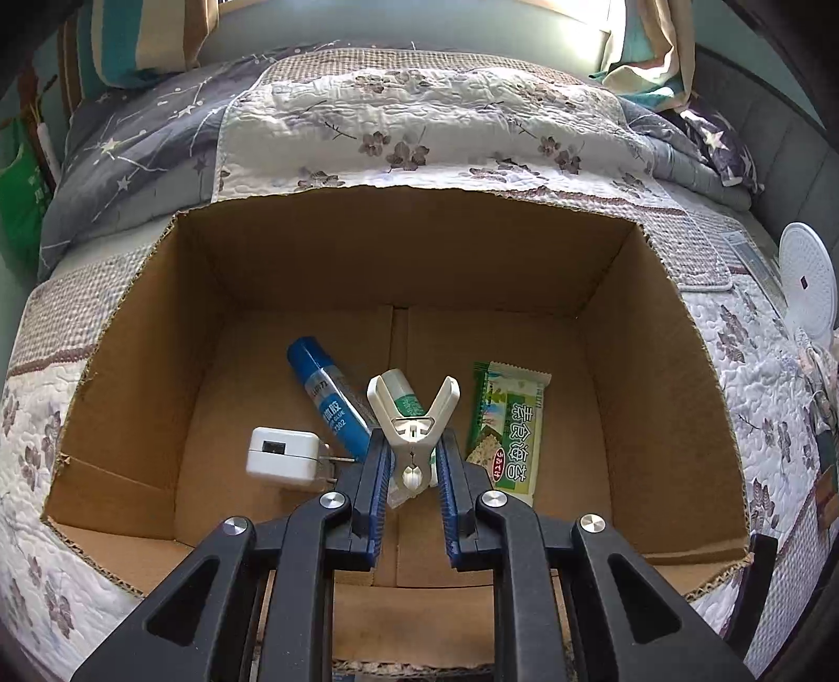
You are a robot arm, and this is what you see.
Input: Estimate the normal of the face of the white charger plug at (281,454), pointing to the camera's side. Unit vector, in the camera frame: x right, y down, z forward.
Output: x=0.09, y=-0.53, z=-0.85
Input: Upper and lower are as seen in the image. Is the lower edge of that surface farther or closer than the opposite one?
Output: Closer.
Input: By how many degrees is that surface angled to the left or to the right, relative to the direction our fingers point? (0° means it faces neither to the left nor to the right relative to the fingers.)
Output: Right by 4 deg.
